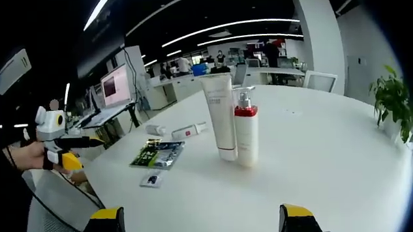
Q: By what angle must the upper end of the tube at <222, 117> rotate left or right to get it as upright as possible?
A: 0°
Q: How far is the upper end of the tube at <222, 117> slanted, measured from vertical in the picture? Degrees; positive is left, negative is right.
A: 9
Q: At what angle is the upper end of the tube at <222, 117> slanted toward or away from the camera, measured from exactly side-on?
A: 21° toward the camera
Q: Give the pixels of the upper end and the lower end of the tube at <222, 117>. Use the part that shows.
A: <215, 74> and <228, 161>
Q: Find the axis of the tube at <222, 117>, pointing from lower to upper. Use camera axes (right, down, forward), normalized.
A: [-0.19, -0.94, -0.29]
